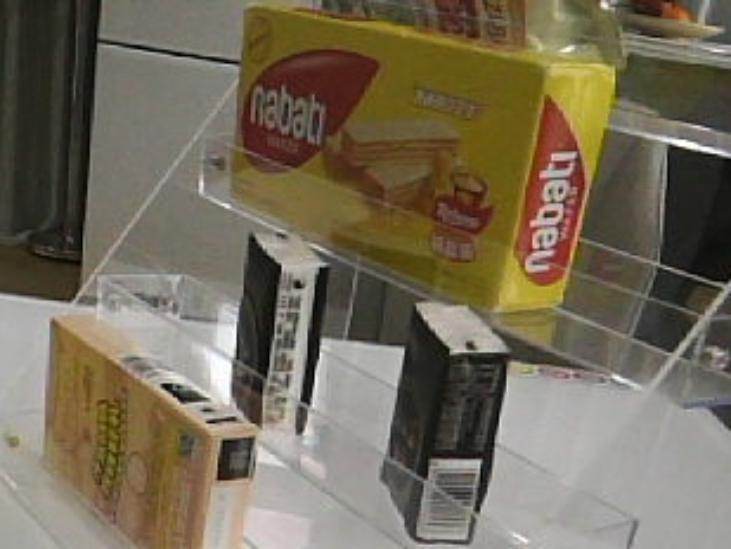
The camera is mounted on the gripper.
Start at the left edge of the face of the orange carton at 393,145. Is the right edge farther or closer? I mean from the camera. Closer.
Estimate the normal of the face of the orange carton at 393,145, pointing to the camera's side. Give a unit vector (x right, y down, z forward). (-0.77, 0.05, -0.64)
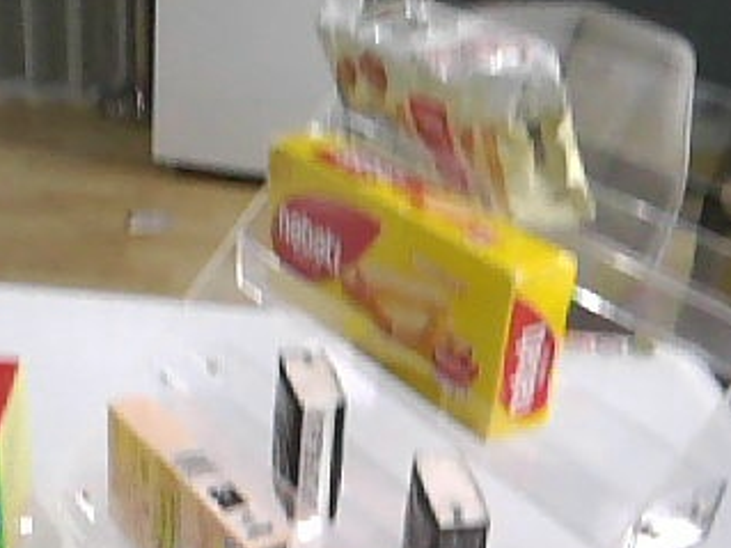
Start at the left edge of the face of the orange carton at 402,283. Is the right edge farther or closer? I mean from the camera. Closer.
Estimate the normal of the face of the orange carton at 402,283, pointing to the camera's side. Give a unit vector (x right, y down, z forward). (-0.80, 0.19, -0.57)
